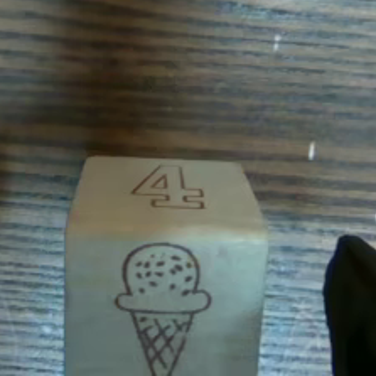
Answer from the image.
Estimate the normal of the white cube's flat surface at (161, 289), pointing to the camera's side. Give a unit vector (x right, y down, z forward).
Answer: x=0.11, y=0.32, z=-0.94
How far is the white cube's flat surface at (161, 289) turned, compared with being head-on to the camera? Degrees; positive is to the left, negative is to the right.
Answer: -4
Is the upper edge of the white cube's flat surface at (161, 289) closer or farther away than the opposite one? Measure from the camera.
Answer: Closer
